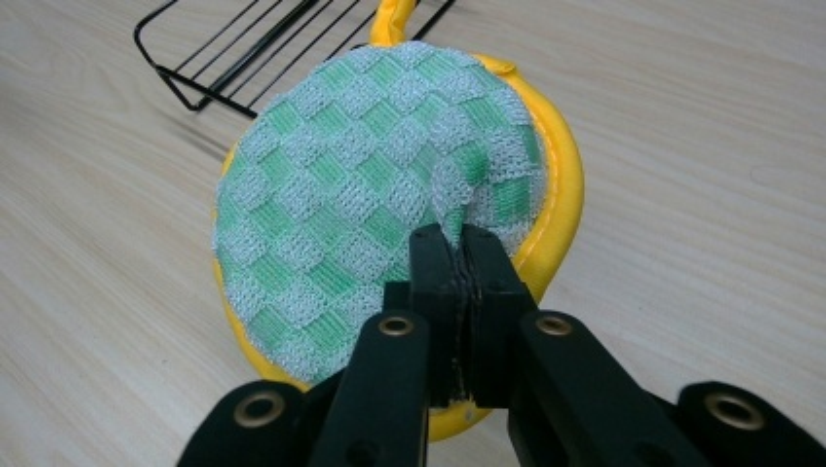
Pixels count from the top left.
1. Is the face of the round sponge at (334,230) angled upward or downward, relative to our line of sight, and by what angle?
up by 11 degrees
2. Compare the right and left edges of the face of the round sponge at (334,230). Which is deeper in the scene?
left
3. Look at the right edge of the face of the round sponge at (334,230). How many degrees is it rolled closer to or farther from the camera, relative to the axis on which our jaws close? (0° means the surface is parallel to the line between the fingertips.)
closer by 14 degrees
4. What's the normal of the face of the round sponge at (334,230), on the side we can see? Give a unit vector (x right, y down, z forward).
[-0.23, -0.17, -0.96]
